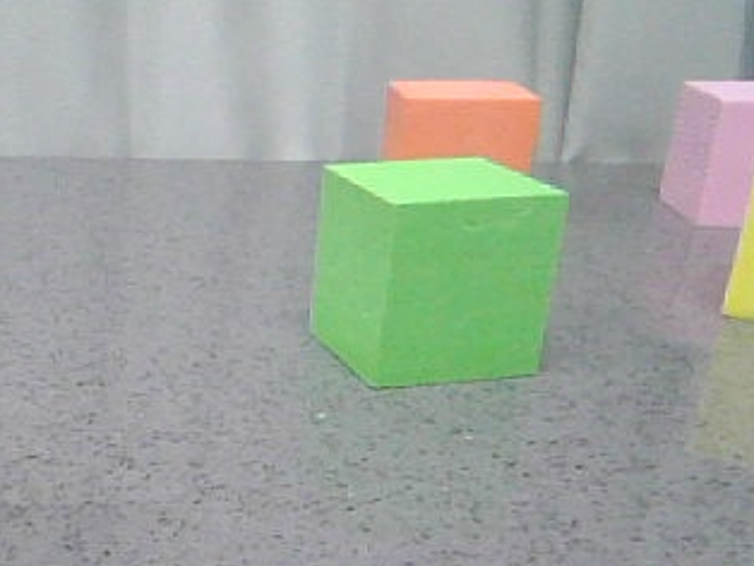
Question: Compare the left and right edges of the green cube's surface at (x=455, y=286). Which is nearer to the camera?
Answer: The left edge

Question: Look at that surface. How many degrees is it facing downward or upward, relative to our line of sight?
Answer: 19 degrees downward

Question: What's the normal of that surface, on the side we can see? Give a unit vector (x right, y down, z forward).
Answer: x=0.39, y=0.29, z=-0.87

